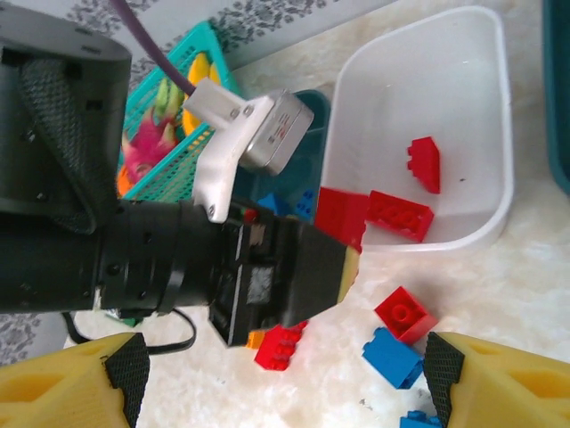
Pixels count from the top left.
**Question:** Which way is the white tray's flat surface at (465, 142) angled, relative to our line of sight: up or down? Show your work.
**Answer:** Normal (right, down, forward): [-0.58, -0.36, -0.73]
Result: up

